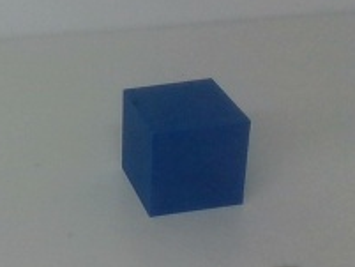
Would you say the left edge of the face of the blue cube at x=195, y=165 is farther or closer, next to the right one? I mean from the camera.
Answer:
Closer.
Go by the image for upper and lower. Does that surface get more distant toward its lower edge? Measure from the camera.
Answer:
Yes.
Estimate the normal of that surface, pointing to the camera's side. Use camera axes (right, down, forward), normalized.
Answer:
x=0.30, y=0.52, z=-0.80
